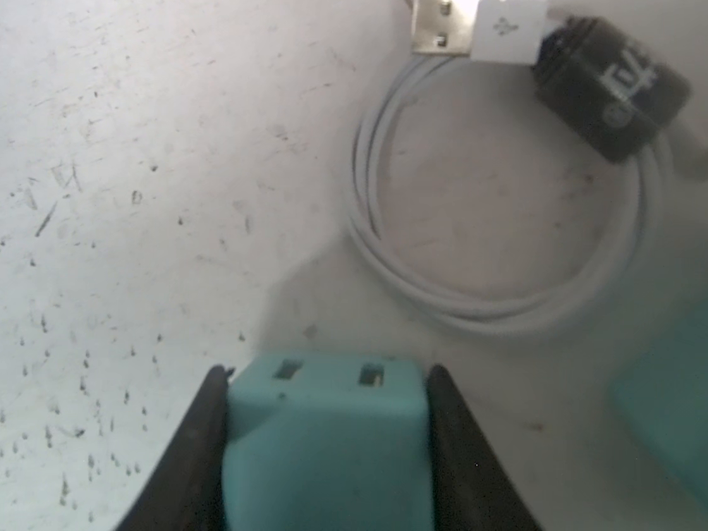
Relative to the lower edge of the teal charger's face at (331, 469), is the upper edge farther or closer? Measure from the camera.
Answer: closer
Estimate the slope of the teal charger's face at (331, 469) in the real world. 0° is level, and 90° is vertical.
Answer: 9°
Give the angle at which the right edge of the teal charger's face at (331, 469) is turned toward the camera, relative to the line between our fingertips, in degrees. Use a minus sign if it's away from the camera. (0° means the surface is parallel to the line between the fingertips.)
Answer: 4
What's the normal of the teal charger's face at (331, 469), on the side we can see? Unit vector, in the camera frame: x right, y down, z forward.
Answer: x=-0.02, y=0.16, z=-0.99
